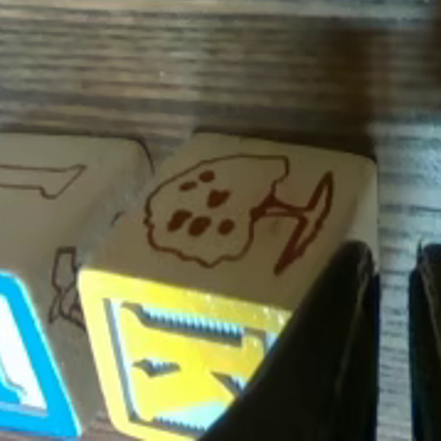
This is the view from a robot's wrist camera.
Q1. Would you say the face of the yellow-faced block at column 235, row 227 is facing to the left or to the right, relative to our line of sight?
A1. to the left

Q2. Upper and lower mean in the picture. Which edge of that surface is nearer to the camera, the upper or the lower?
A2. the lower edge

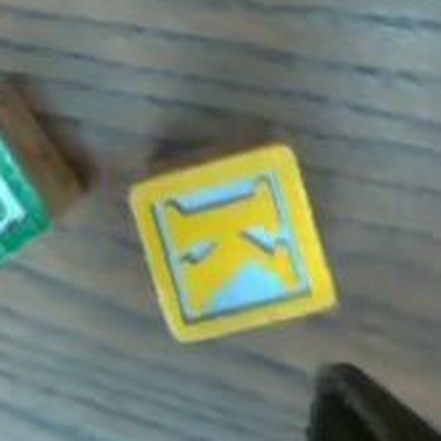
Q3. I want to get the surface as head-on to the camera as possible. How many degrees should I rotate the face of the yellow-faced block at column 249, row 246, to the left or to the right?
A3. 0 degrees

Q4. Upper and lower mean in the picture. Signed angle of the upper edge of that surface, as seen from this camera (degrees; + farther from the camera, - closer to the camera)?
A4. -14

